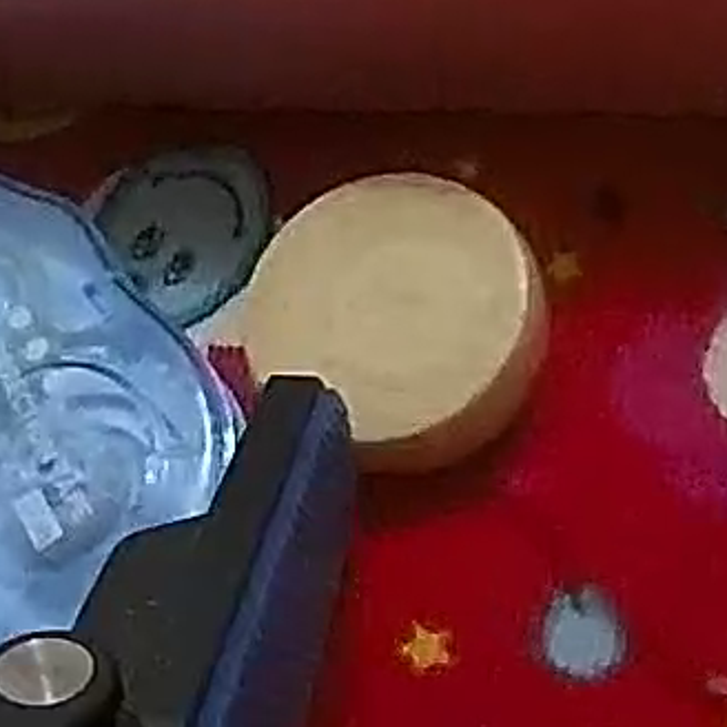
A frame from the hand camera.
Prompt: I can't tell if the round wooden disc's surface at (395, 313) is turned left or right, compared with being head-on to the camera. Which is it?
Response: Left

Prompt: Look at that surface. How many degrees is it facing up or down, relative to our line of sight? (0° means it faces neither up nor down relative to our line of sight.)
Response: 29° up

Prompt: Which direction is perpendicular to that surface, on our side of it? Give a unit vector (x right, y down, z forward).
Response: x=-0.32, y=-0.43, z=-0.84

